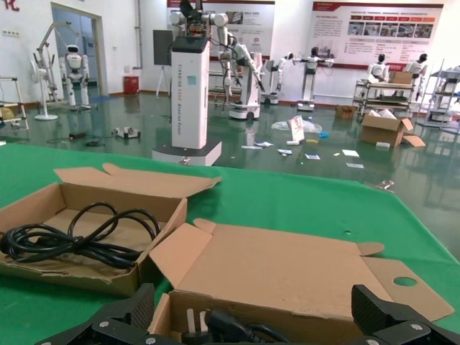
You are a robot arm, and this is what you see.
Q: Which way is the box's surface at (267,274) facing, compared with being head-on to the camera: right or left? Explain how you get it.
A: Normal (right, down, forward): x=0.10, y=-0.98, z=-0.15
Result: right
